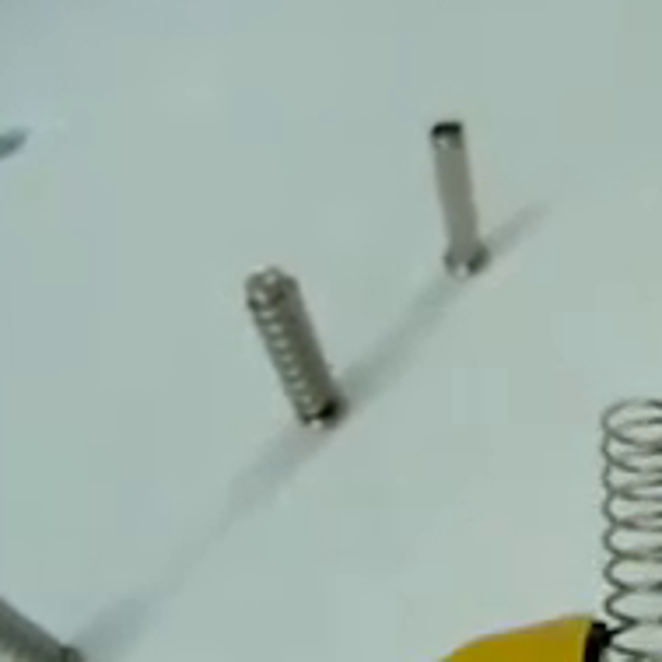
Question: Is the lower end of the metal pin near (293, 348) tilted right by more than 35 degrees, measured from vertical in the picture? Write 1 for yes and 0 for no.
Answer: 0

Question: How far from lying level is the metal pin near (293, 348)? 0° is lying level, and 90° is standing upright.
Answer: 87 degrees

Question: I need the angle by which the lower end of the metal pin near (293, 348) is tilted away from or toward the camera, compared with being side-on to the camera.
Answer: away from the camera by 42 degrees

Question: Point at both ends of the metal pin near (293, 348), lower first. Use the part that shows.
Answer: (327, 425) and (262, 270)

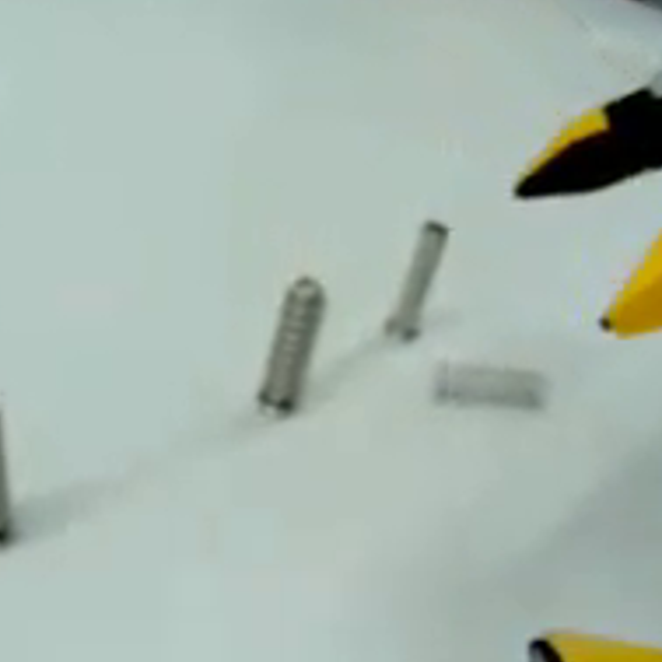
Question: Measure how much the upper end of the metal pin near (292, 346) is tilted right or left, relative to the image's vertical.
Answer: right by 16 degrees

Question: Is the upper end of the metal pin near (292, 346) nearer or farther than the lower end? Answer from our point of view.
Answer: nearer

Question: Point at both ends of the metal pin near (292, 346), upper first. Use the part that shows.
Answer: (311, 278) and (273, 414)

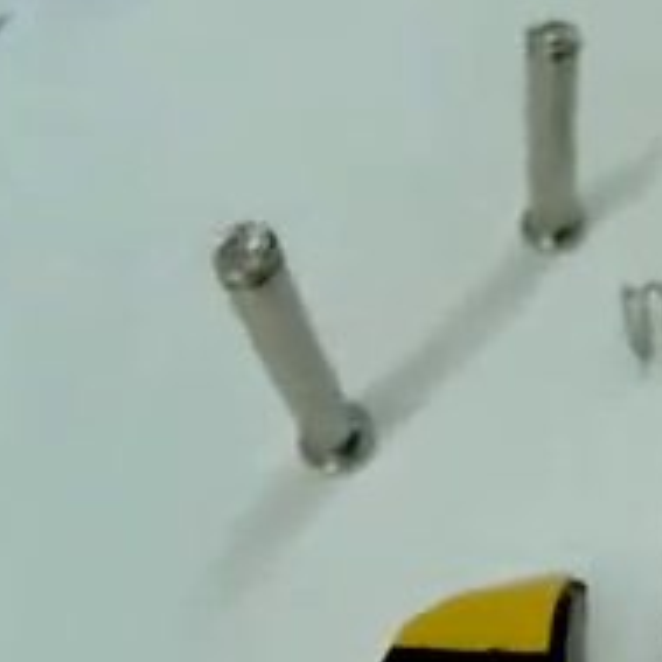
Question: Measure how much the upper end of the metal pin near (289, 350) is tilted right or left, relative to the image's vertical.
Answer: left by 26 degrees

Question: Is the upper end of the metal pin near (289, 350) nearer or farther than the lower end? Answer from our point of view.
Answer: nearer

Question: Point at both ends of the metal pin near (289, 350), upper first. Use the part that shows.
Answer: (233, 227) and (353, 468)

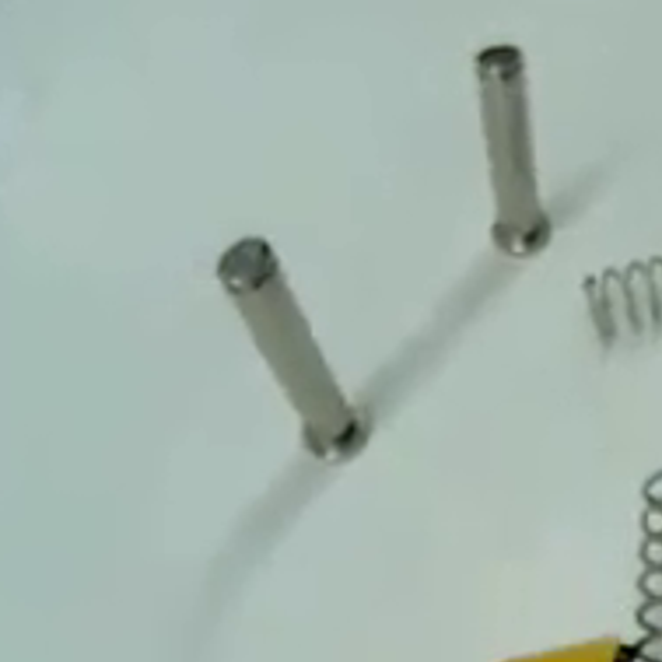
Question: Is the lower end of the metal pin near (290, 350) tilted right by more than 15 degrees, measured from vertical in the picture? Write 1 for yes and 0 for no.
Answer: 1

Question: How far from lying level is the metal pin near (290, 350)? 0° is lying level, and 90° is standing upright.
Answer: 89 degrees

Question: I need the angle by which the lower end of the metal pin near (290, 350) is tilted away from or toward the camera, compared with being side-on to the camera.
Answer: away from the camera by 45 degrees

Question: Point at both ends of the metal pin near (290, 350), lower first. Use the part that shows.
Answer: (349, 454) and (237, 243)

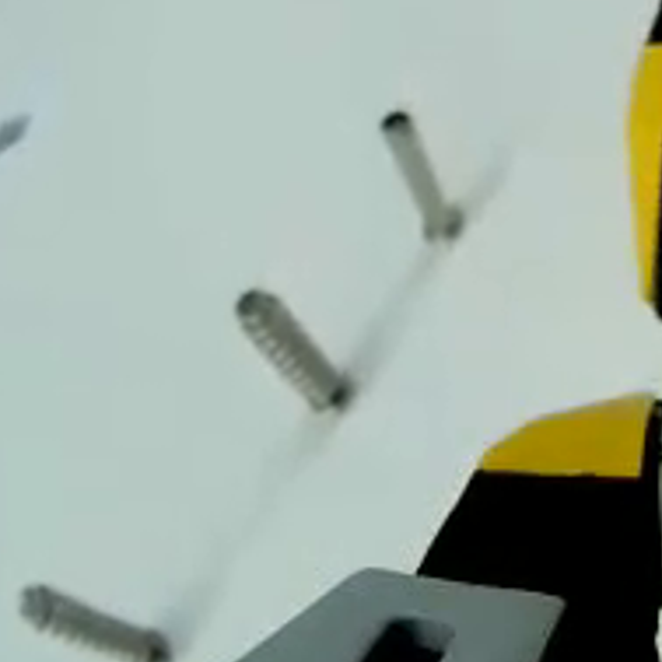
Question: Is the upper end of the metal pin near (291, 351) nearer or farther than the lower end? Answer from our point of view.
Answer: nearer

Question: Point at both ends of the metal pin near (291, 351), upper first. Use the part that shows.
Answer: (244, 294) and (340, 405)

